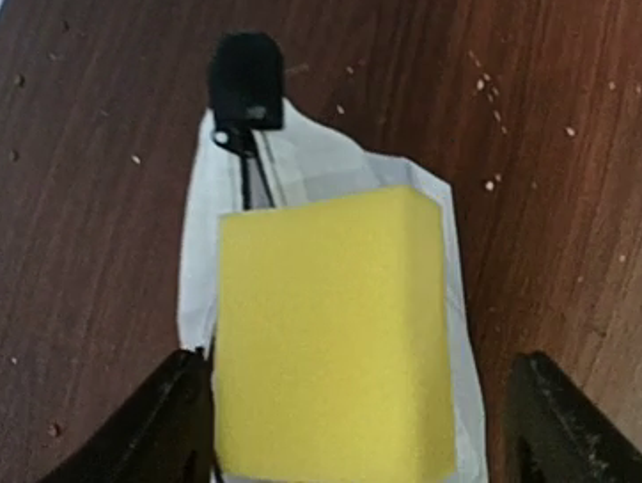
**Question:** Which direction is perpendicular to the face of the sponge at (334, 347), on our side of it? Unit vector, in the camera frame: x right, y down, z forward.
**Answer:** [-0.49, -0.15, -0.86]

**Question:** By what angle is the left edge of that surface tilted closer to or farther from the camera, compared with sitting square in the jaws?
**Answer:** 26 degrees farther

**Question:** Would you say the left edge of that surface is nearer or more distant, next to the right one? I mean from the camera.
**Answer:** more distant

